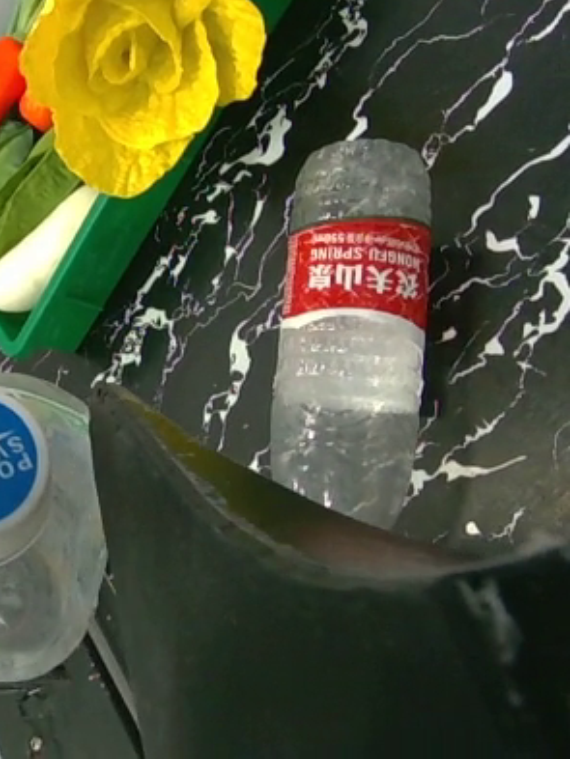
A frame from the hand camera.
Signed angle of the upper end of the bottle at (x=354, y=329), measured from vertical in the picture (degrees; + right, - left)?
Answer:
6
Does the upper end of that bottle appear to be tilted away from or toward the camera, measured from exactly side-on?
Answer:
away from the camera
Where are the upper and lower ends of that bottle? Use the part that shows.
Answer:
(x=372, y=139) and (x=334, y=518)
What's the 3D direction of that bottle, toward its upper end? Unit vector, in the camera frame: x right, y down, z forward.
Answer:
x=0.12, y=-0.99, z=0.09
